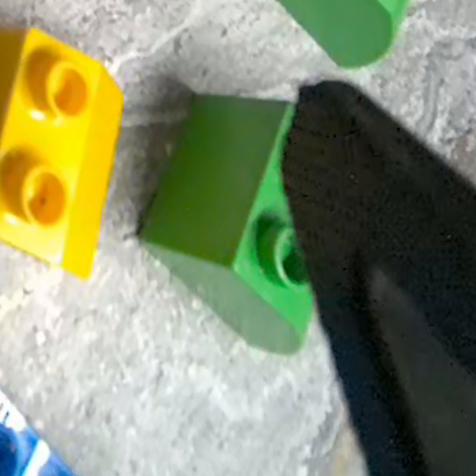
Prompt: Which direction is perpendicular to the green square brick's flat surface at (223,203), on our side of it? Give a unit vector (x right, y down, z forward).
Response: x=-0.64, y=-0.49, z=-0.59

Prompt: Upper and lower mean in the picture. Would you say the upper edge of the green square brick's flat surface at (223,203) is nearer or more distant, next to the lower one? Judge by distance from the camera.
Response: More distant.

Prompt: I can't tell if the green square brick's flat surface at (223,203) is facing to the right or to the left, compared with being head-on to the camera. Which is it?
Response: Left.

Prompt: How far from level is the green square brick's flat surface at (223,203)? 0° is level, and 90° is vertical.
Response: 89 degrees.

